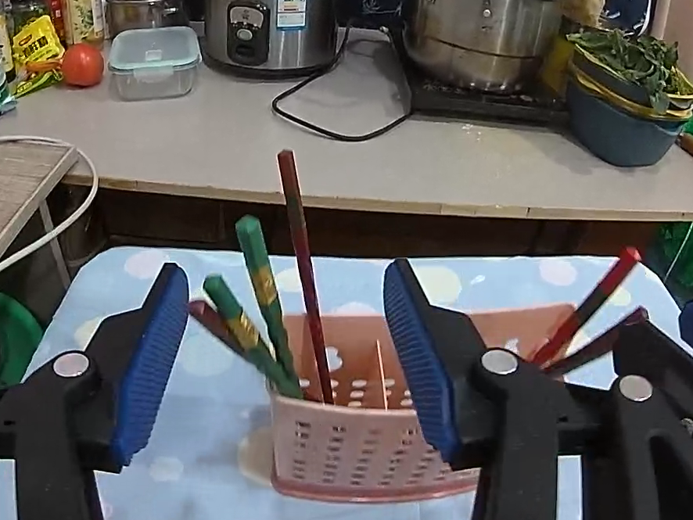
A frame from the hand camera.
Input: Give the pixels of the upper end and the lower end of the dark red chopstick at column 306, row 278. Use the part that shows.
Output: column 284, row 150 and column 329, row 404
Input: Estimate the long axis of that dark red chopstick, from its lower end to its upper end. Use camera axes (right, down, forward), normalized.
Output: (-0.14, -0.91, -0.39)
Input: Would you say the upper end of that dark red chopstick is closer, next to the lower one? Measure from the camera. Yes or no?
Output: yes
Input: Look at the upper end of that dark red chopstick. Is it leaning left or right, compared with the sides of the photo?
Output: left
